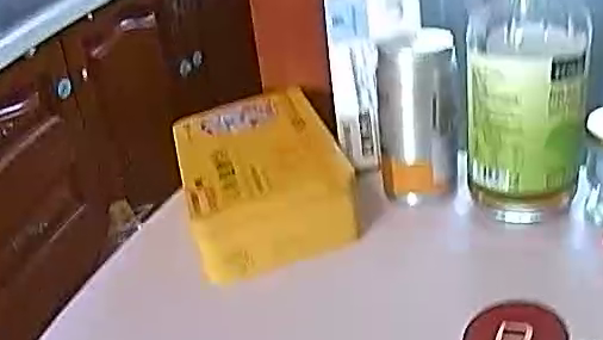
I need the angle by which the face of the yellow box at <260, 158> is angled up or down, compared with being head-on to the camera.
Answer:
64 degrees up
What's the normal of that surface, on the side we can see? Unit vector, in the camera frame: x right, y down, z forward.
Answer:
(-0.16, -0.88, -0.46)
